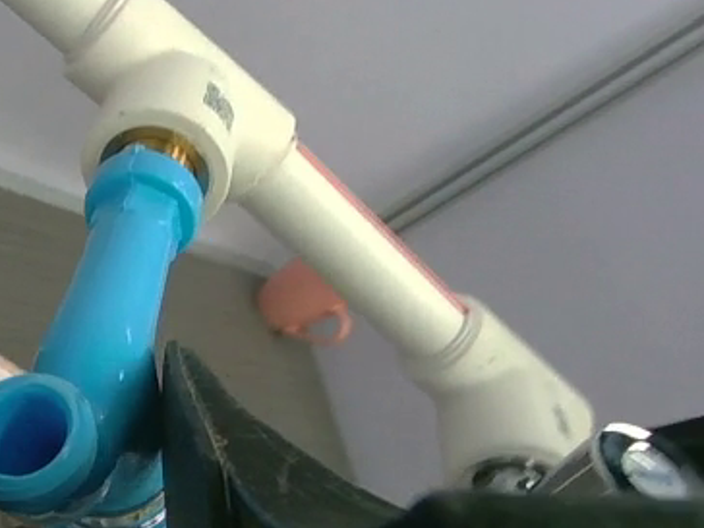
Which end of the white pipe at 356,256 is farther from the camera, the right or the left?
right
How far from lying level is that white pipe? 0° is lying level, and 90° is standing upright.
2°
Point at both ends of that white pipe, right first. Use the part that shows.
448,346 and 270,171
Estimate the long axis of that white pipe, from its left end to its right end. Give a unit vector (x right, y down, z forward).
x=0.61, y=0.62, z=0.50
